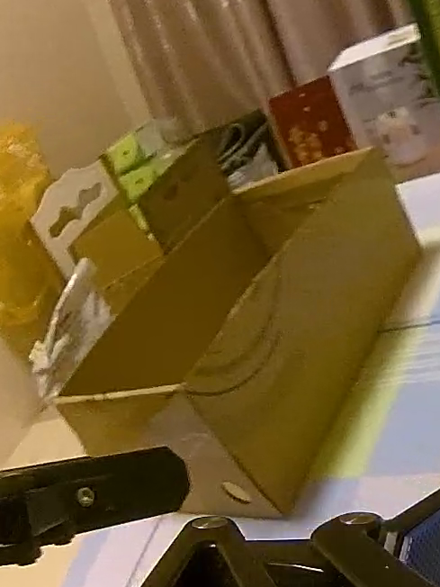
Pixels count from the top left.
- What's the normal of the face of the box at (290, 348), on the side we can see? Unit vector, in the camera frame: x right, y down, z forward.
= (0.67, -0.12, -0.73)
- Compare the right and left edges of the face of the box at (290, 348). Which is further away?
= right
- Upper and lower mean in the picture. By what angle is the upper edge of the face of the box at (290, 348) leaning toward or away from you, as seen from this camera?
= 7 degrees away
